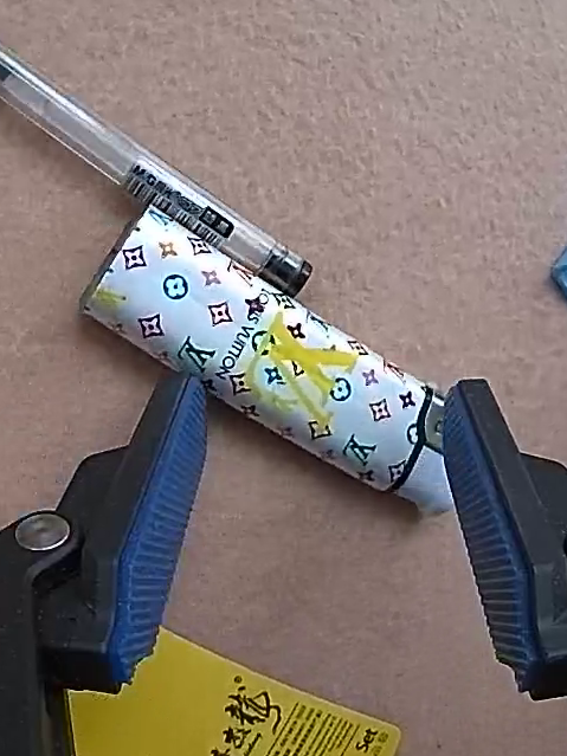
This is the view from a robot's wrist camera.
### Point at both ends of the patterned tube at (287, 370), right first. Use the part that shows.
(465, 485) and (114, 247)

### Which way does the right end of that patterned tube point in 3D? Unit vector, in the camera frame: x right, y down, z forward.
x=0.80, y=0.55, z=0.23

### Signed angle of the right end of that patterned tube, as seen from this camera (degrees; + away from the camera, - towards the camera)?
15

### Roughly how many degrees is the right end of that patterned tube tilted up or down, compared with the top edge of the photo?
34 degrees down

